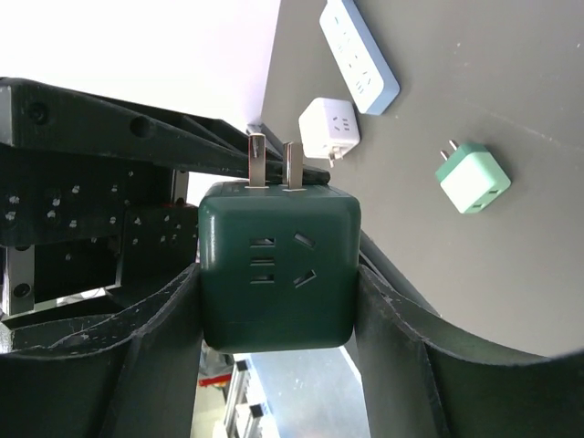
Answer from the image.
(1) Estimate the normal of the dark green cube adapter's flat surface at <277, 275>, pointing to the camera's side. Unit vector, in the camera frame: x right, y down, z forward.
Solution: [0.11, 0.15, -0.98]
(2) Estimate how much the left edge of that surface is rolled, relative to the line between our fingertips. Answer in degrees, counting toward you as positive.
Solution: 5
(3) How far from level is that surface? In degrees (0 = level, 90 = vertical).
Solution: 70°
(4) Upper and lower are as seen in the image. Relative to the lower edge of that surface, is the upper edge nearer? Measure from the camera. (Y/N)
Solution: Y
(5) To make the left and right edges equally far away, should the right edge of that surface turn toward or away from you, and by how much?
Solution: Turn it toward me by 4°
